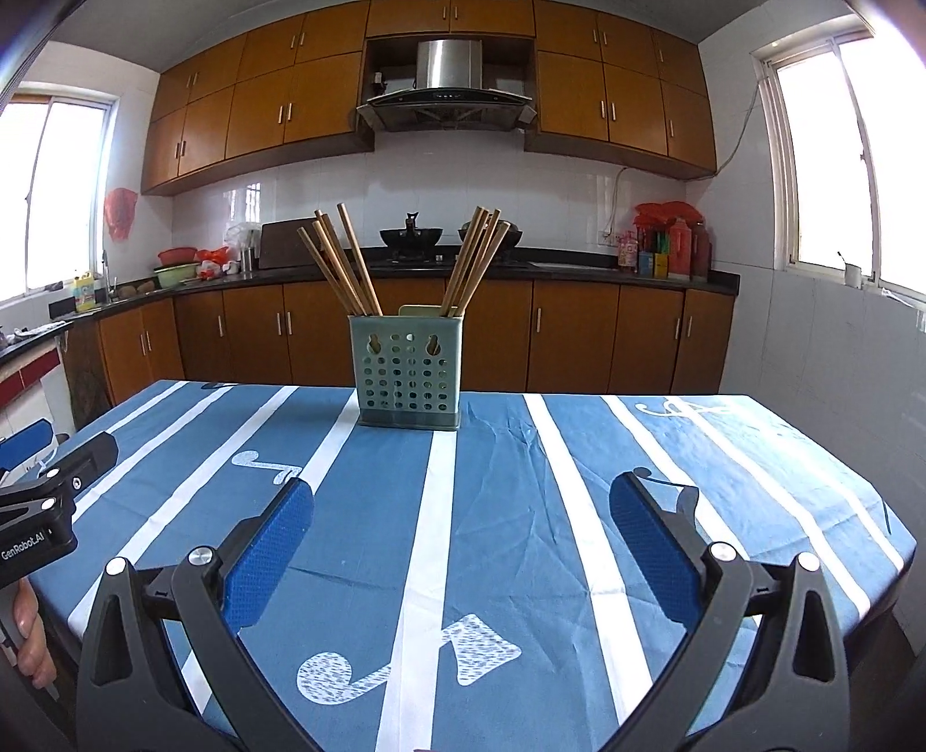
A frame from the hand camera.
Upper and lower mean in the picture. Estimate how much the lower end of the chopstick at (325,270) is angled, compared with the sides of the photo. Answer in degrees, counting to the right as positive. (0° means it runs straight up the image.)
32
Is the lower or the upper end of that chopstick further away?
The lower end.
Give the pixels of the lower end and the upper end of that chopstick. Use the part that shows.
(352,313) and (299,227)
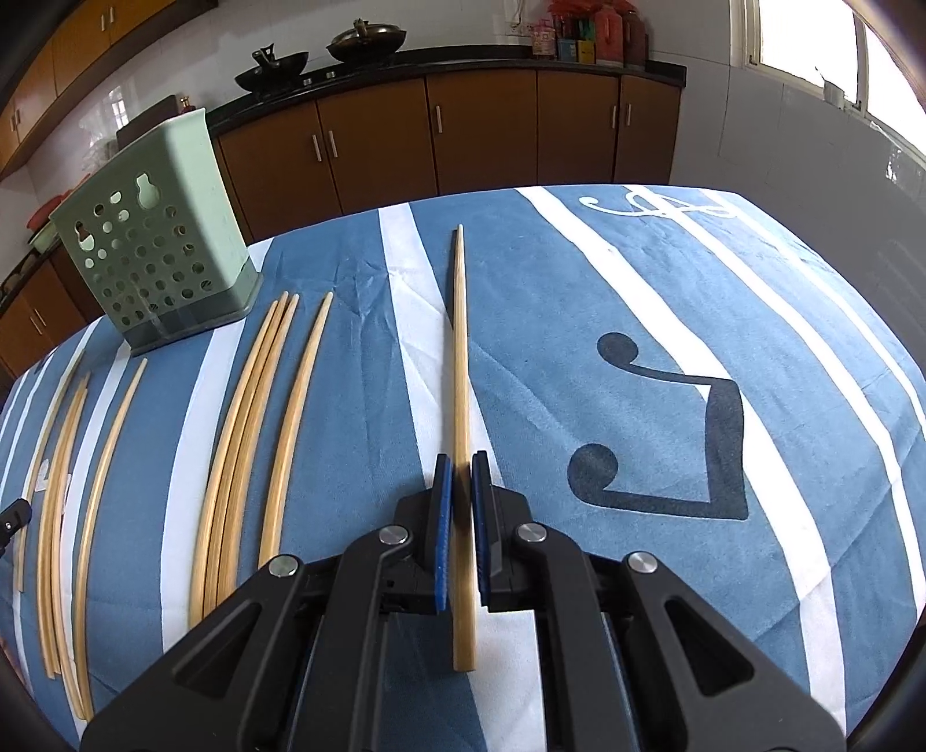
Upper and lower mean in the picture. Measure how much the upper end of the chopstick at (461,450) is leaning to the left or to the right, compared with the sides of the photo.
To the left by 1°.
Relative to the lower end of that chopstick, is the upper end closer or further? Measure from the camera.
Further.
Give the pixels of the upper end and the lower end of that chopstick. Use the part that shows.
(459,225) and (464,671)
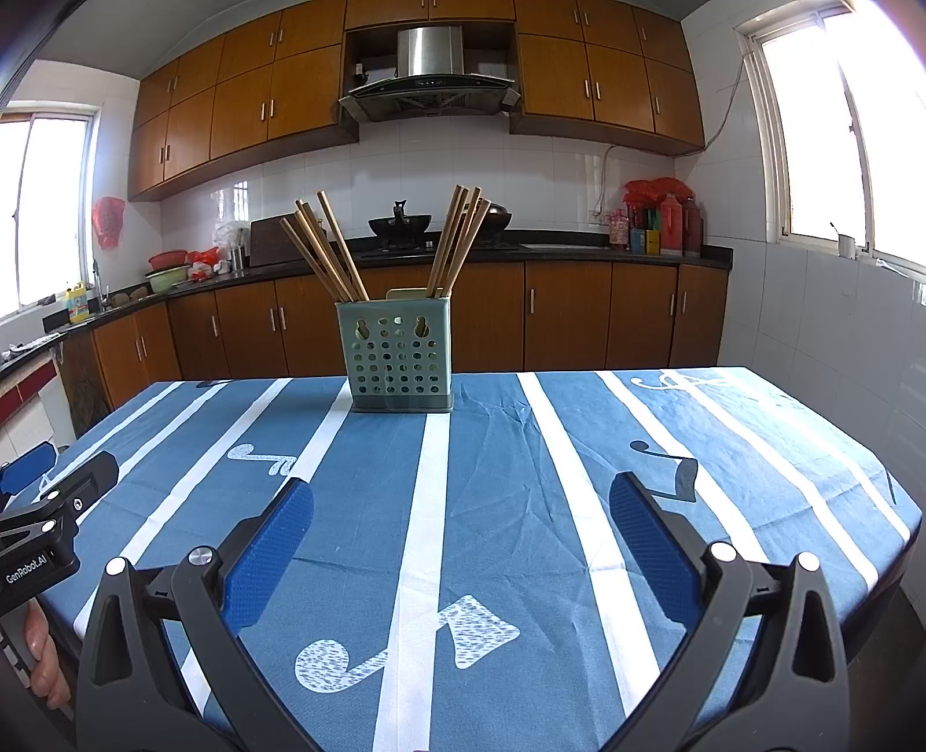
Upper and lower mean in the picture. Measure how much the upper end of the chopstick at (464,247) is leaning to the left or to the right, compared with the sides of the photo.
To the right by 23°.
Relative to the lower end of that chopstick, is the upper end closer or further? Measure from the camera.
Closer.
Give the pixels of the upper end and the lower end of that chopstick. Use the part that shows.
(485,198) and (443,297)
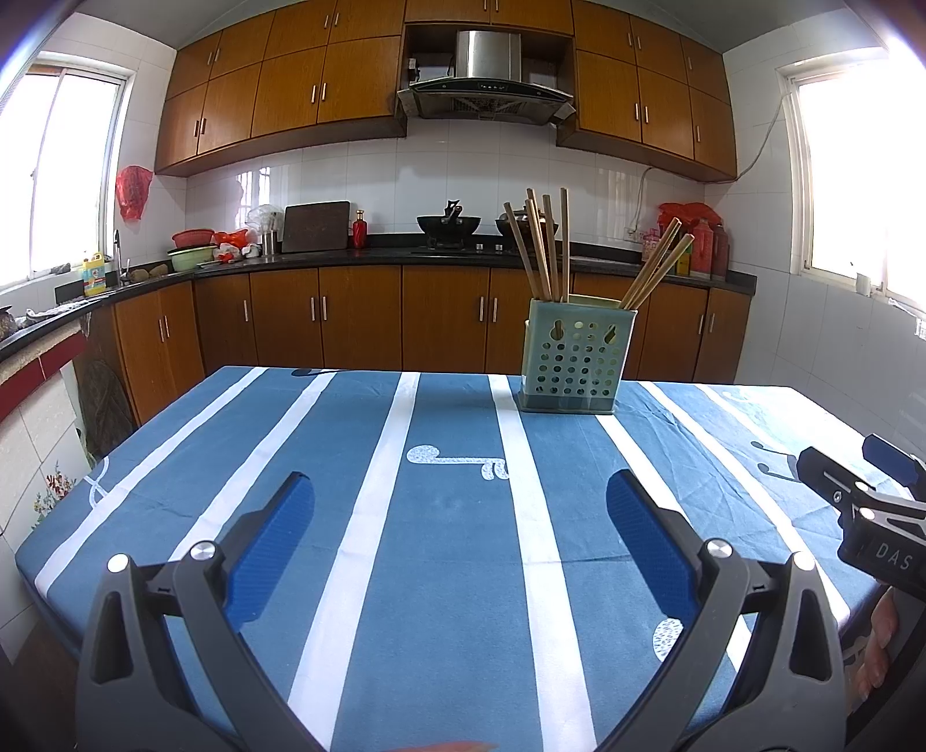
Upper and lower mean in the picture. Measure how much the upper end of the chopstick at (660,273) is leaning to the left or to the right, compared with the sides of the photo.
To the right by 39°.
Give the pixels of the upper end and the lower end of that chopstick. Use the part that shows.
(691,234) and (628,311)
